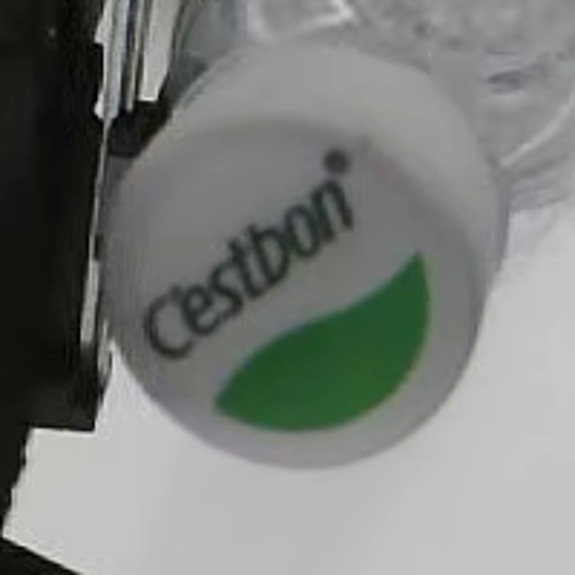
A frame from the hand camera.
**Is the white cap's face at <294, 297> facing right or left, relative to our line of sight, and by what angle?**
7° left

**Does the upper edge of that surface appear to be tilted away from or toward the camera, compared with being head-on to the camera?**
toward

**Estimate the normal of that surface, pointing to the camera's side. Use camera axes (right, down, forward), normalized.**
[-0.13, 0.26, -0.96]

